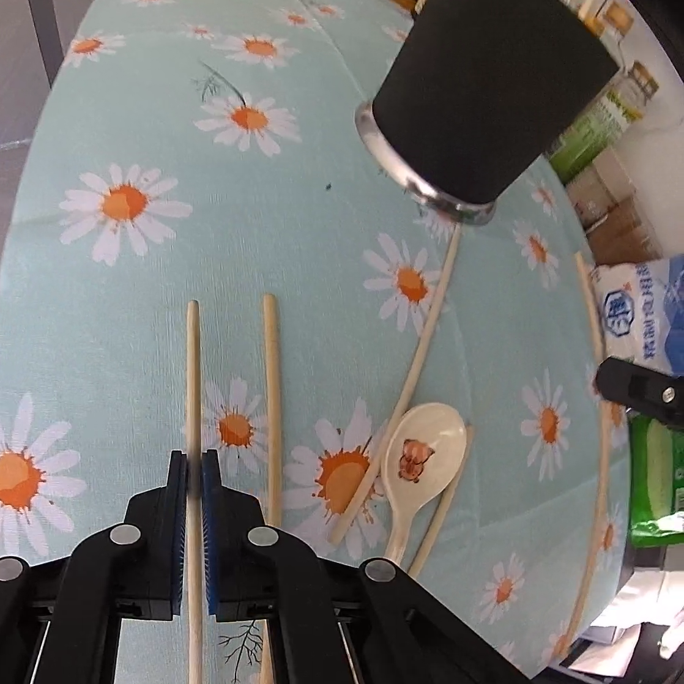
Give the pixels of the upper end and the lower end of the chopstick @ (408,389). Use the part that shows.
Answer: (456,223) and (332,544)
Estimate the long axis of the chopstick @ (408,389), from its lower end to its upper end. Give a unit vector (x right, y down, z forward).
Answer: x=0.40, y=-0.78, z=0.48
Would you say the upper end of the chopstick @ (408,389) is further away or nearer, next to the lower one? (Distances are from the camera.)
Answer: further away
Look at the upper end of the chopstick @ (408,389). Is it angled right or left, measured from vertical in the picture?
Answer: right
